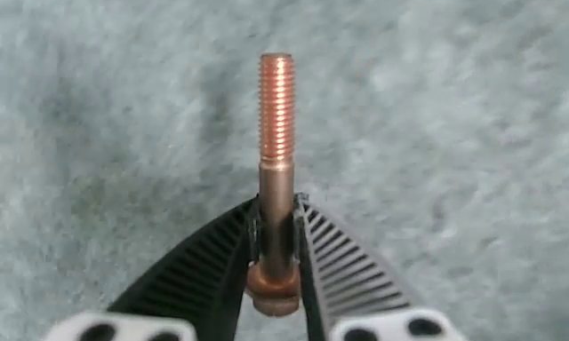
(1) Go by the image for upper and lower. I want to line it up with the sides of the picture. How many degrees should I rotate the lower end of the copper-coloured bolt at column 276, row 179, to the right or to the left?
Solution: turn it 1° to the right
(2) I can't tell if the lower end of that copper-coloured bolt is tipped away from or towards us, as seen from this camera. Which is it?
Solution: away from us
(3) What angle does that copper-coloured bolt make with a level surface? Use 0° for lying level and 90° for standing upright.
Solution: 7°
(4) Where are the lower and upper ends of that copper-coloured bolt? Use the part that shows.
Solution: column 274, row 314 and column 278, row 53
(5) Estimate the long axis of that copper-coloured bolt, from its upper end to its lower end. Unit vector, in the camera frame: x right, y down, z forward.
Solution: [-0.02, 0.94, 0.34]
